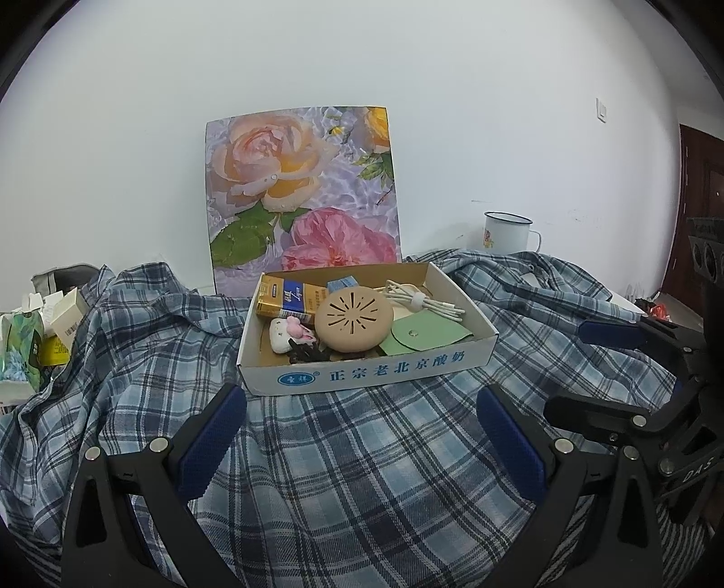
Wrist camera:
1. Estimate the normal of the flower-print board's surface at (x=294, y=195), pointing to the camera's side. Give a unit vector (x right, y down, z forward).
[0.23, 0.15, -0.96]
